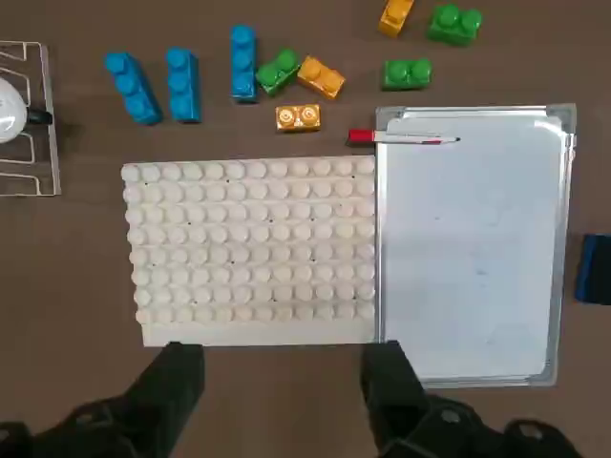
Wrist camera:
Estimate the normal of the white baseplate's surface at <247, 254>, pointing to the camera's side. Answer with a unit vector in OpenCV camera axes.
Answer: (-0.03, 0.13, -0.99)
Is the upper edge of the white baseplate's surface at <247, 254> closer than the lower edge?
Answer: Yes
